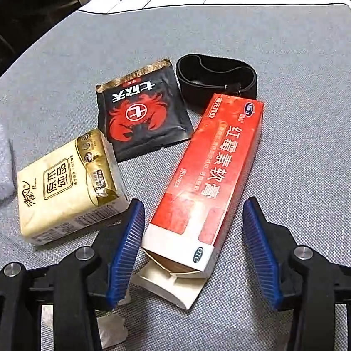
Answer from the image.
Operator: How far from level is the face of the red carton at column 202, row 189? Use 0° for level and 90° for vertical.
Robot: 1°
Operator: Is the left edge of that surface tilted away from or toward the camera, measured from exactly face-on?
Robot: away
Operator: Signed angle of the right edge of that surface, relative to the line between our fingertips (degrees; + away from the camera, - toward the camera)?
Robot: -10
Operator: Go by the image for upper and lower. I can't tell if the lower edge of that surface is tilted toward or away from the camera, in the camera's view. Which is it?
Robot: toward
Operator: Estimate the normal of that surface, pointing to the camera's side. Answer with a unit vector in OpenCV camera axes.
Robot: [-0.22, -0.49, -0.84]
